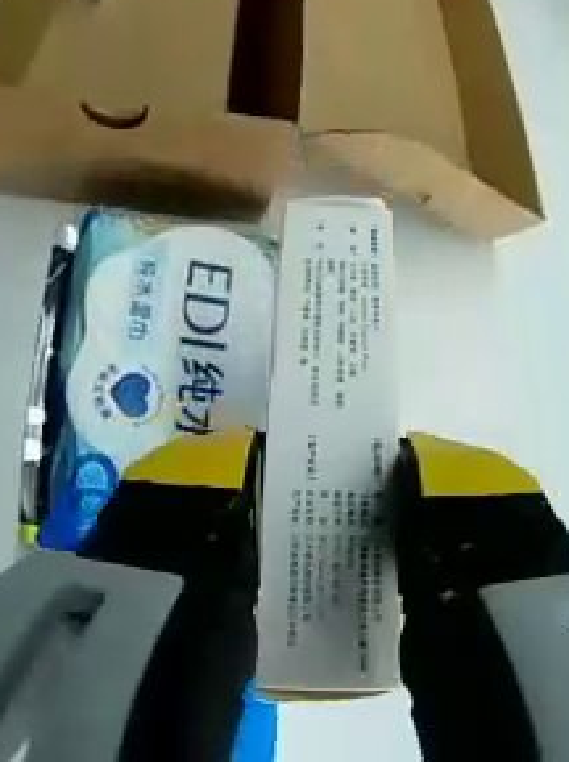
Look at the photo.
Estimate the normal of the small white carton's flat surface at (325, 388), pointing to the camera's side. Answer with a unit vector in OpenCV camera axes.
(-0.01, -0.33, -0.95)

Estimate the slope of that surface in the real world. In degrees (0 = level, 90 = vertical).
16 degrees.

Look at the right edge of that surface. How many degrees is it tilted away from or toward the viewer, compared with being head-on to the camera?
3 degrees away.

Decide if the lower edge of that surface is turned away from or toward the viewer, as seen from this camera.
Toward.

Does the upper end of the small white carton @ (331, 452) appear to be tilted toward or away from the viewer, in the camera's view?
Away.

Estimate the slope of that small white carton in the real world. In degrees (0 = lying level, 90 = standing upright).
6 degrees.

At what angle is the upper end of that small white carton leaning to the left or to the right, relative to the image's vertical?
1 degree right.

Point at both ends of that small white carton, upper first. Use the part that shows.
(334, 196) and (329, 702)

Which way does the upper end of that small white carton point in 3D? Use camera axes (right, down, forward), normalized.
(0.05, -0.95, 0.29)

